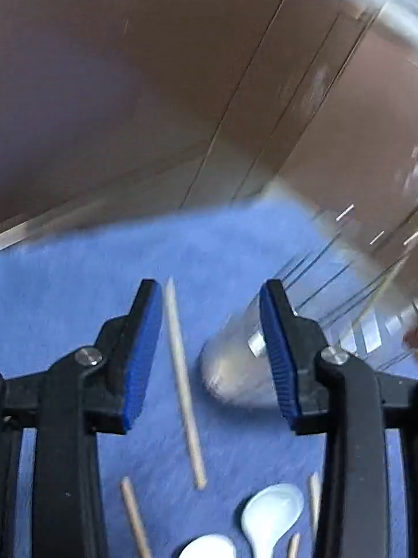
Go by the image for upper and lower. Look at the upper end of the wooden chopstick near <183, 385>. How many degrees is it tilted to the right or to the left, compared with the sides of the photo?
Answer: left by 9 degrees
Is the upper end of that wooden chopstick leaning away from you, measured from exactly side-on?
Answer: yes
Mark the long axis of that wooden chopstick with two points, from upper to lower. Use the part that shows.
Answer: <167, 278> and <202, 489>
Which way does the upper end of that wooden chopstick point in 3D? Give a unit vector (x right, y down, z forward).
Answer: x=-0.17, y=-0.85, z=0.50
